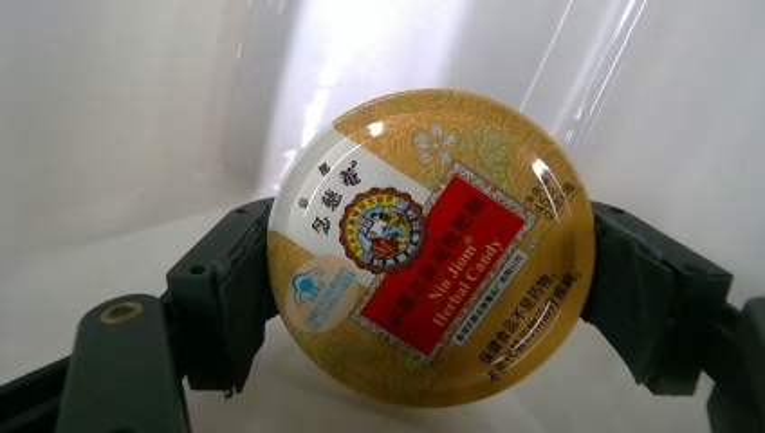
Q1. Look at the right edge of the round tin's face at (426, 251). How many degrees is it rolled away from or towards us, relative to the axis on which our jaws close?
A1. towards us by 2°

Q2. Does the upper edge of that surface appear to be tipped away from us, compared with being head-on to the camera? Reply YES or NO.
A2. NO

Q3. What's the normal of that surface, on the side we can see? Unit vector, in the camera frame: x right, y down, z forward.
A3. (-0.04, 0.16, -0.99)

